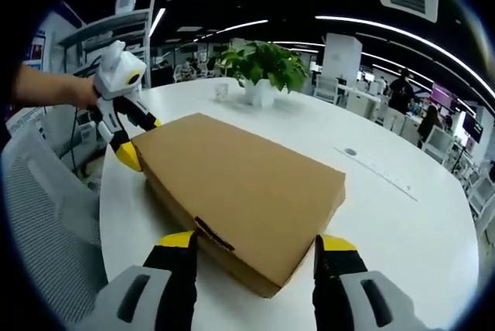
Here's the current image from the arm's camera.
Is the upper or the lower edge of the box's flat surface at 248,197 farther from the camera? Upper.
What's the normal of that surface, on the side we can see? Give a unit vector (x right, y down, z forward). x=0.03, y=-0.80, z=-0.59
